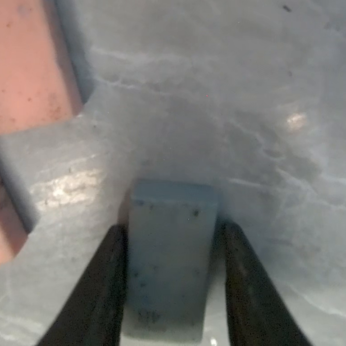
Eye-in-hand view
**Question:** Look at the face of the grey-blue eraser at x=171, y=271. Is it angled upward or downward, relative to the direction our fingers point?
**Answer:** up

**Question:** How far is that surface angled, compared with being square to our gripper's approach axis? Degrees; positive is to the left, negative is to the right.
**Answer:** -1

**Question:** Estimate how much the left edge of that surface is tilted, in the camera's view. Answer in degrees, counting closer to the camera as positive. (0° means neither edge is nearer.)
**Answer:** 0

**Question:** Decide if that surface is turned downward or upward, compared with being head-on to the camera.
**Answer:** down

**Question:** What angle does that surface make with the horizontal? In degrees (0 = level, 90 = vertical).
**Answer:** 4°

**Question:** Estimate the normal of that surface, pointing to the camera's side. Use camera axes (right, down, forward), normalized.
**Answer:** (0.00, 0.42, -0.91)

